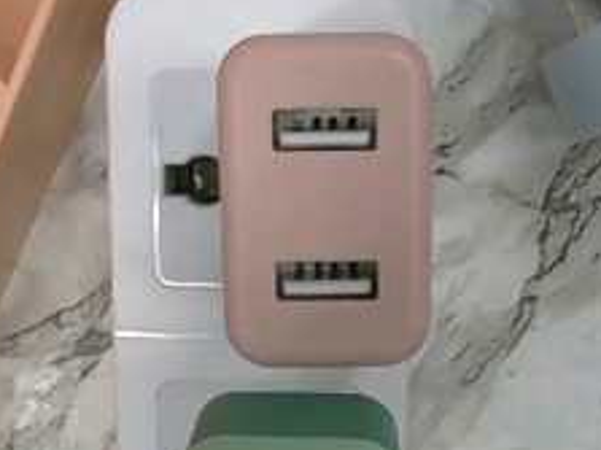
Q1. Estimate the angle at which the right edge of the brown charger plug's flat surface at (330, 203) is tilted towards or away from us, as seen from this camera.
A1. 0 degrees

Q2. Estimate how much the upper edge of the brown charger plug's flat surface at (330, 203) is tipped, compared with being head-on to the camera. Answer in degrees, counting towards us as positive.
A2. 3

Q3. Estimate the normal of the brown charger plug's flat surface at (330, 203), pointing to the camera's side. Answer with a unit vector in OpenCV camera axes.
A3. [-0.03, 0.07, -1.00]

